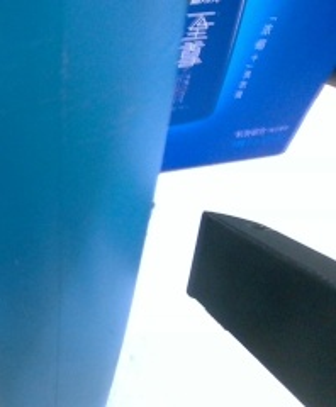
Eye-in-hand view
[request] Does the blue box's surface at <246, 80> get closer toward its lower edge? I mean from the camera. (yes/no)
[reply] No.
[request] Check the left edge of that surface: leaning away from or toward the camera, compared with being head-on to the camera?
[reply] Toward.
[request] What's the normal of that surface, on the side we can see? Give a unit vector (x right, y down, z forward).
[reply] [0.49, 0.63, -0.61]
